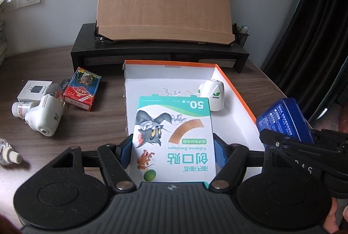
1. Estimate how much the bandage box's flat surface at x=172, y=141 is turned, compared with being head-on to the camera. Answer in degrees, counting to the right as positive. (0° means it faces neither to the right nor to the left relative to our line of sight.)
1
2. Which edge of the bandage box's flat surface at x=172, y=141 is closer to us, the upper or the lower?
lower
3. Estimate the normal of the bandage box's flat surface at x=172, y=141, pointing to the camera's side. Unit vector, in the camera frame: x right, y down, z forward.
[0.03, -0.49, -0.87]
